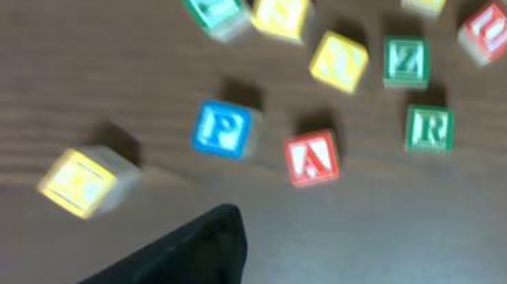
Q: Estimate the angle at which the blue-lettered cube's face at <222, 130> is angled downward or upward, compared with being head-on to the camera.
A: 1 degree down
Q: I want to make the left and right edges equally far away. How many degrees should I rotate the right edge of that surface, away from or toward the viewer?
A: turn it 19 degrees away from the viewer
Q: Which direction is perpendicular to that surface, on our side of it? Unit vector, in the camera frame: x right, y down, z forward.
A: [-0.26, 0.04, -0.96]
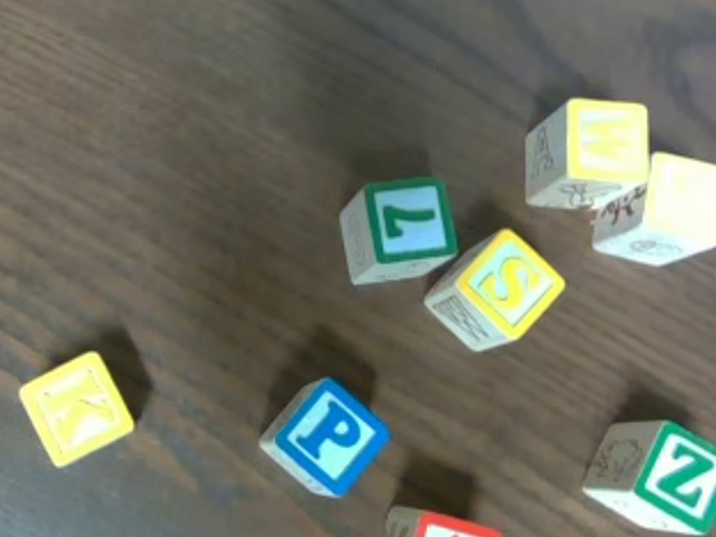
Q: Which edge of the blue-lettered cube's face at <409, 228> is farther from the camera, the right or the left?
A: right
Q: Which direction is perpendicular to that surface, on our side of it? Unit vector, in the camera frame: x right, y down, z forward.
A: [0.29, -0.25, -0.93]
